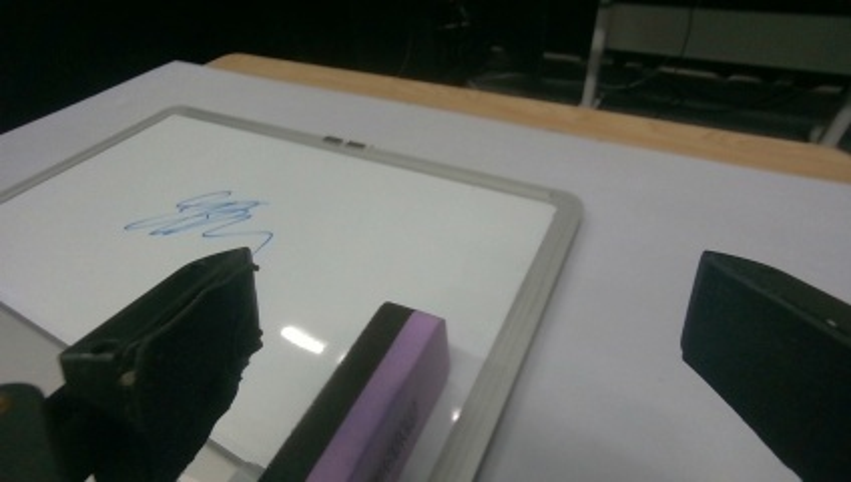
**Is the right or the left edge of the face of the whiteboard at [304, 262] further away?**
Left.

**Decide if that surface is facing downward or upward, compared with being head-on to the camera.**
Up.

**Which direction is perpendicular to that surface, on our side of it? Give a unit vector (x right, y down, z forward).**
[-0.07, -0.73, -0.68]

